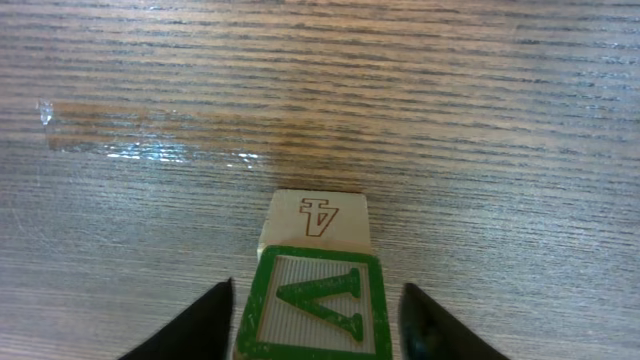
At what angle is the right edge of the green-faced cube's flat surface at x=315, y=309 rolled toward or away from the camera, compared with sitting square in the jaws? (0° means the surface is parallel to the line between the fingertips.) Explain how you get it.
Normal (right, down, forward): [0.05, -0.84, -0.54]
Line between the fingertips: [1.00, 0.01, 0.00]
Result: 3° away
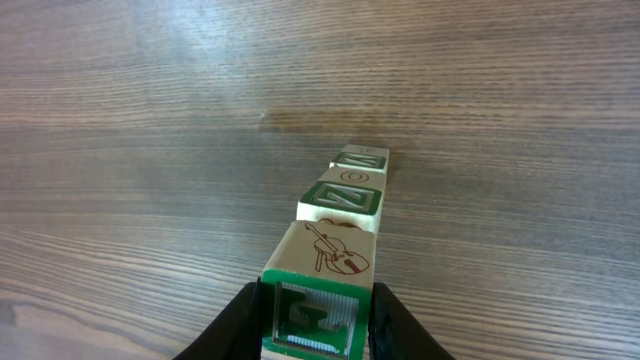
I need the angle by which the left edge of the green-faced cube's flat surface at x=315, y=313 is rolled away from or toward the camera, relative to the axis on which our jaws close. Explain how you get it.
Normal (right, down, forward): [-0.21, 0.14, -0.97]
Line between the fingertips: [1.00, 0.01, 0.00]
Result: 12° away
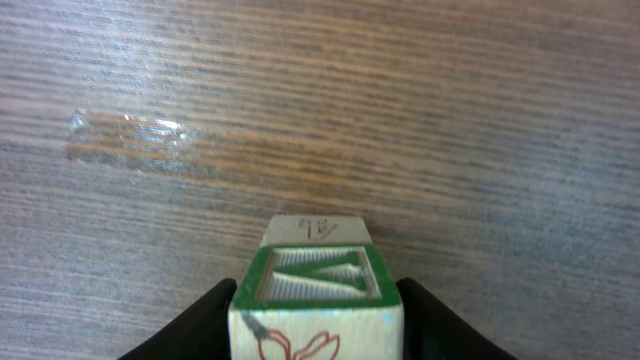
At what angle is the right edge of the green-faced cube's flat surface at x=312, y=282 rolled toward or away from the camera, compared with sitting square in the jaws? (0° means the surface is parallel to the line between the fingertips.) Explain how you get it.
Normal (right, down, forward): [0.00, -0.96, -0.29]
Line between the fingertips: [1.00, 0.01, 0.00]
Result: 1° toward
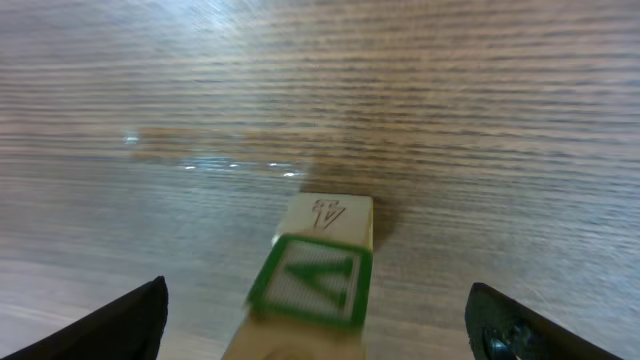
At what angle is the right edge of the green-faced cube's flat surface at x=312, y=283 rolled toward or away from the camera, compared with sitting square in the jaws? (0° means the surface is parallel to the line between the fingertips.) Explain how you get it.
Normal (right, down, forward): [-0.06, -0.87, -0.50]
Line between the fingertips: [1.00, 0.01, 0.00]
Result: 4° toward
